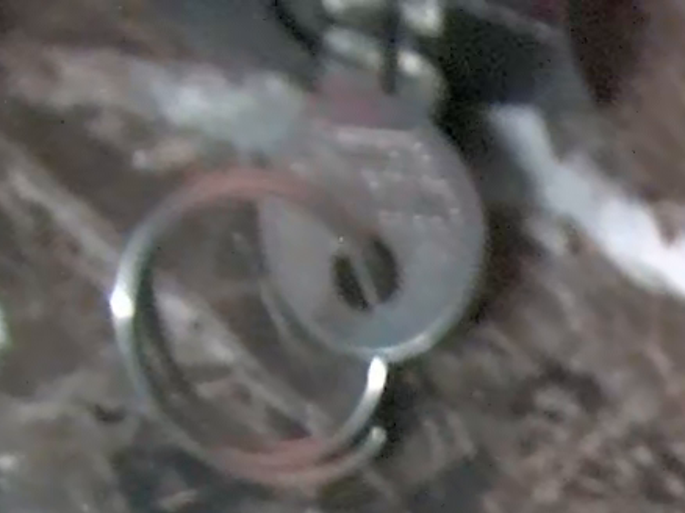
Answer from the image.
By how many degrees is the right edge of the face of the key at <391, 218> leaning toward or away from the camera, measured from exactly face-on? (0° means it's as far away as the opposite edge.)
toward by 30°
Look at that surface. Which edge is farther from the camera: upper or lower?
upper
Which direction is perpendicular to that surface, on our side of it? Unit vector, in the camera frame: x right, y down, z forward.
[-0.50, -0.35, -0.79]
